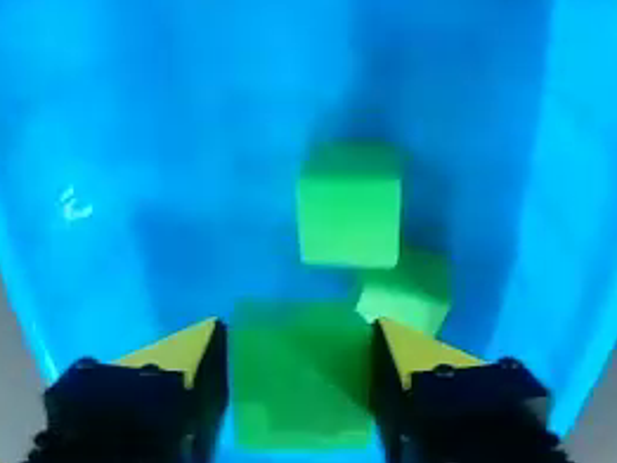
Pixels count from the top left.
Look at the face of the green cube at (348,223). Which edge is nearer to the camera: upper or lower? upper
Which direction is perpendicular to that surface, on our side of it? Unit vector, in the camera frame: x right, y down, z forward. x=-0.15, y=0.53, z=-0.84
